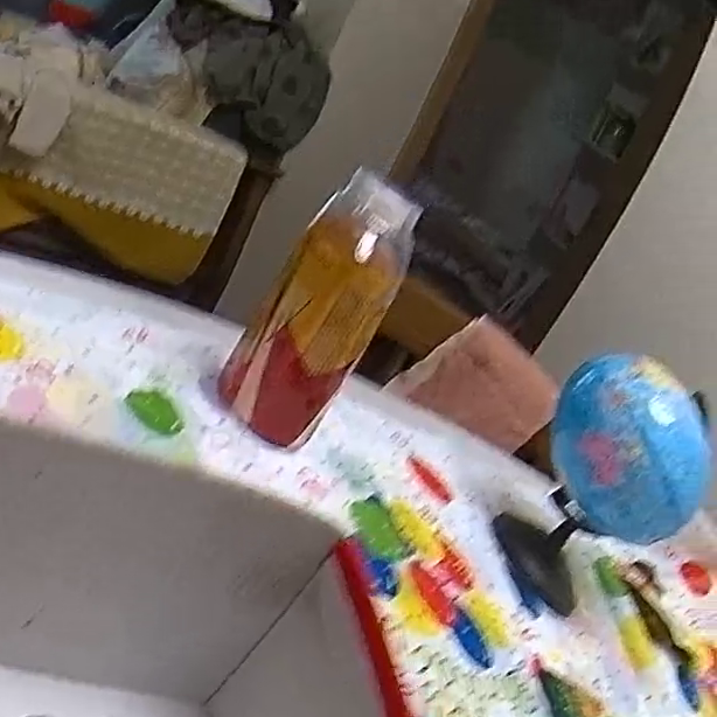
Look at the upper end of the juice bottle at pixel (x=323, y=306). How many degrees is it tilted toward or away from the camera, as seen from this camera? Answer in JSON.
{"direction": "toward", "degrees": 8}
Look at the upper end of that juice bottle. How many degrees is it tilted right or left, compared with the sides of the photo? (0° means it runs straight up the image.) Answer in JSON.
{"direction": "right", "degrees": 31}
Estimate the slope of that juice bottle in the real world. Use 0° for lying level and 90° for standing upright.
82 degrees
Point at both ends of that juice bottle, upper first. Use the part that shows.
(x=393, y=186) and (x=248, y=427)
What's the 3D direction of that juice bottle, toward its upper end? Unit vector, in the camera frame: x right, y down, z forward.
(0.58, -0.80, -0.16)
